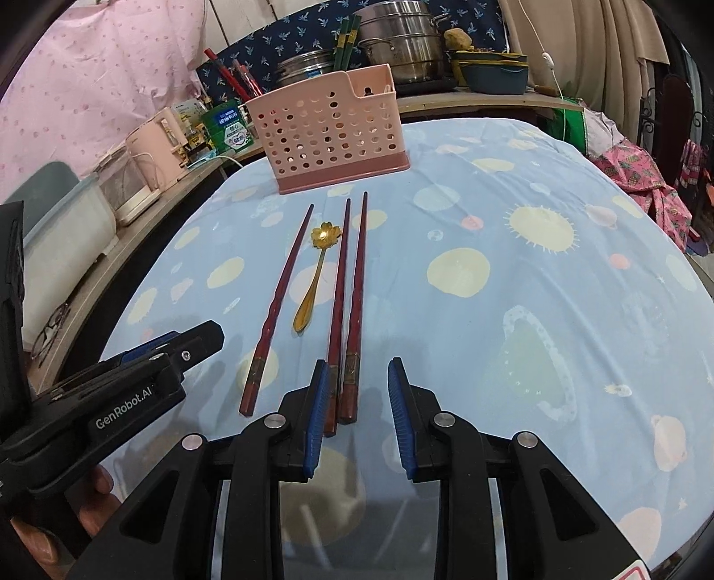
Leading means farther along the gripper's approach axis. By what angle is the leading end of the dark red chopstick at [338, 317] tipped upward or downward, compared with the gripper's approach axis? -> 32 deg upward
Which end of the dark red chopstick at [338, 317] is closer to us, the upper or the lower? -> The lower end
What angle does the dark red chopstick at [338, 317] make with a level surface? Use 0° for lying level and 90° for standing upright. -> 1 deg
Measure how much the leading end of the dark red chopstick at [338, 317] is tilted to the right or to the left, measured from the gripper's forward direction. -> 1 deg to the right
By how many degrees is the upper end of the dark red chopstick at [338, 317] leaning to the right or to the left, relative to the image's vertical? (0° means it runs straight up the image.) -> 4 deg to the right
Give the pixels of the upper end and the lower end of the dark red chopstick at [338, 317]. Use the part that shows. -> [348, 198] and [330, 436]
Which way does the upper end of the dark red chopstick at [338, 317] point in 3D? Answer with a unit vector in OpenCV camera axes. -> x=0.01, y=-0.70, z=0.71
